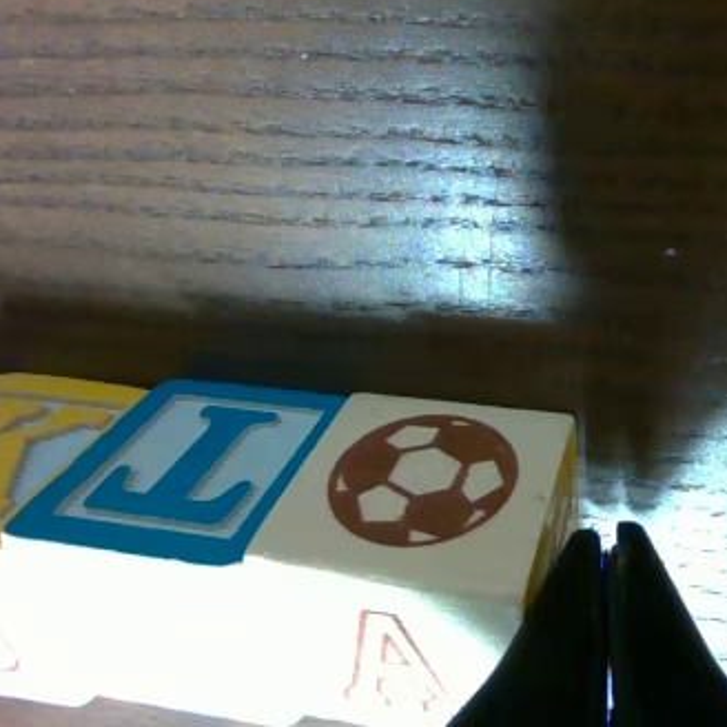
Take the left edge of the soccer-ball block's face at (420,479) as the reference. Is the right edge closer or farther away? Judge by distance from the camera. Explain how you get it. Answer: Normal (right, down, forward): (-0.16, -0.80, -0.57)
Result: closer
